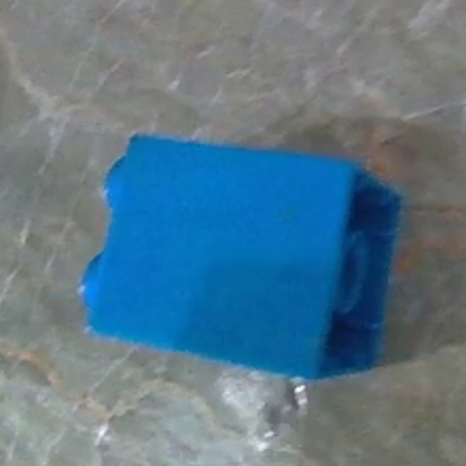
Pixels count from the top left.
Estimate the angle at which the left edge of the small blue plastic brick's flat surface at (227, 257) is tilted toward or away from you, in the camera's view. away from me by 25 degrees
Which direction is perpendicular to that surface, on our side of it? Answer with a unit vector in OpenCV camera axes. x=-0.42, y=-0.11, z=-0.90
